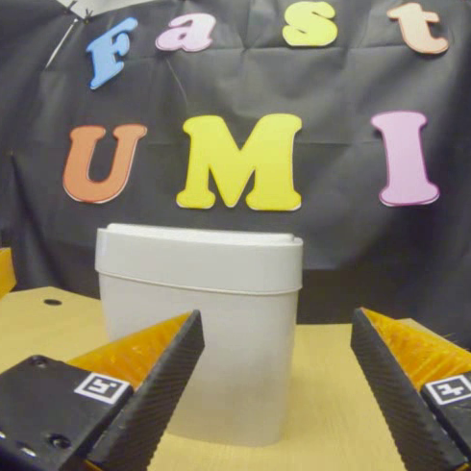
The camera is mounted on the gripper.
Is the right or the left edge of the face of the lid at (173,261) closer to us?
Right.
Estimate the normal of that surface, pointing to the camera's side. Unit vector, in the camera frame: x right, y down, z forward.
[-0.19, 0.02, -0.98]
